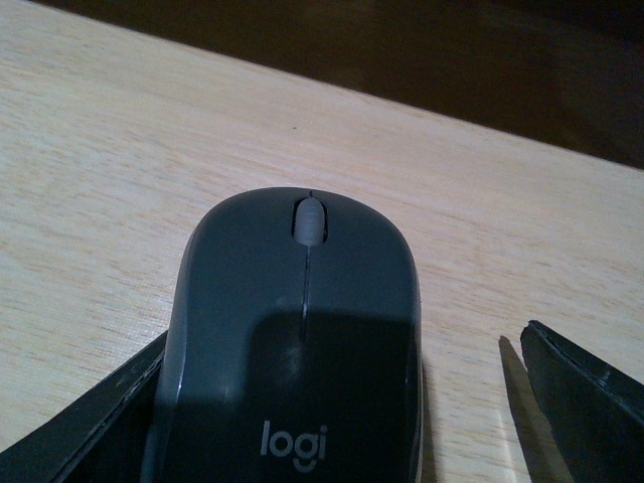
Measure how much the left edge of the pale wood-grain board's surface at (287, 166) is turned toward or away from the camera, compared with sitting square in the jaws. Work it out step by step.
Normal (right, down, forward): (0.12, -0.43, -0.89)
Line between the fingertips: (1.00, 0.02, 0.00)
Result: 6° toward the camera
